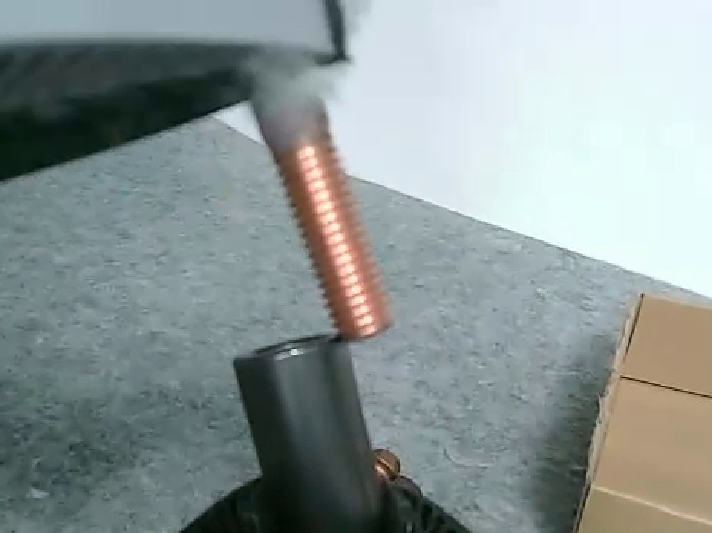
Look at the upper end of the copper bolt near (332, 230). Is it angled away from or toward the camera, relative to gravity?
away from the camera
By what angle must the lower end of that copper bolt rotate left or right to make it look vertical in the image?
turn it 18 deg left
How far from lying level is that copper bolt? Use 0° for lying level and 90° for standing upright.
60 deg
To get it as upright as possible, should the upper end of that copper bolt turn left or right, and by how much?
turn it 20 deg right
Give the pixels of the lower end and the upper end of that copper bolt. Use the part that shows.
(367, 337) and (294, 116)
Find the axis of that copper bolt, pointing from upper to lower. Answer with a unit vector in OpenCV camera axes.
(0.31, 0.95, 0.04)
